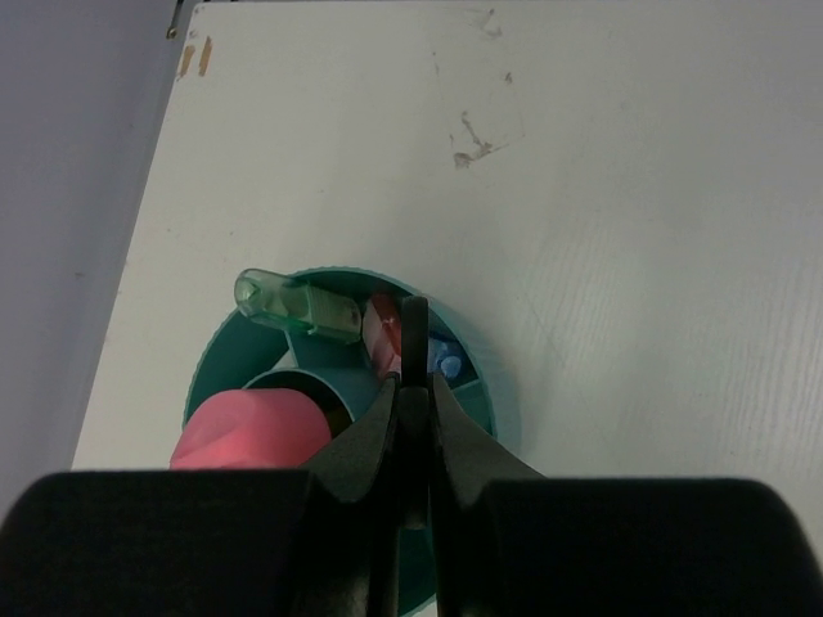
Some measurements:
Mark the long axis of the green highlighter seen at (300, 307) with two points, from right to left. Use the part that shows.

(364, 324) and (232, 290)

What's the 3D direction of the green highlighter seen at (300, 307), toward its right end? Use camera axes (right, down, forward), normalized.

(0.51, 0.18, 0.84)

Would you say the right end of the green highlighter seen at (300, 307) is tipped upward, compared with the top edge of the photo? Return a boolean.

false

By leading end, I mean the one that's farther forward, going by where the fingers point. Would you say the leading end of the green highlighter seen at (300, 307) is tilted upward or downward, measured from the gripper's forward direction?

downward

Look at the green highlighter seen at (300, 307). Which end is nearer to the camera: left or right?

the left end

